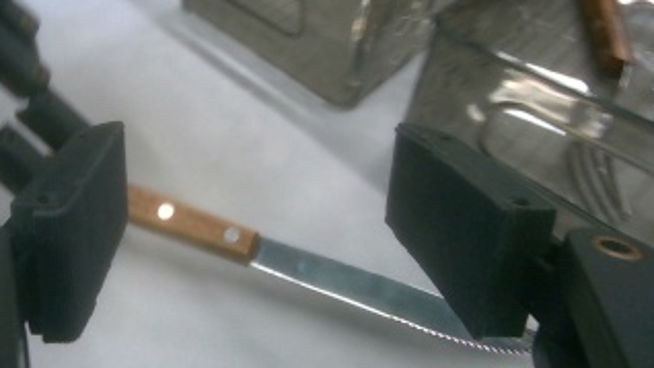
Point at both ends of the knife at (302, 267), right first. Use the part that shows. (529, 353) and (124, 198)
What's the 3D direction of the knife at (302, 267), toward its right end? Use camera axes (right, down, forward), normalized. (0.95, 0.32, 0.07)
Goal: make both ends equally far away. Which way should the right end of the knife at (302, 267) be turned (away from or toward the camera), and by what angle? turn it 5° toward the camera
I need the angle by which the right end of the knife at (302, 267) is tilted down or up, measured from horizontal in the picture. 21° down
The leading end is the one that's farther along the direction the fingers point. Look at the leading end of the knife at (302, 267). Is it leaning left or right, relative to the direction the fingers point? left
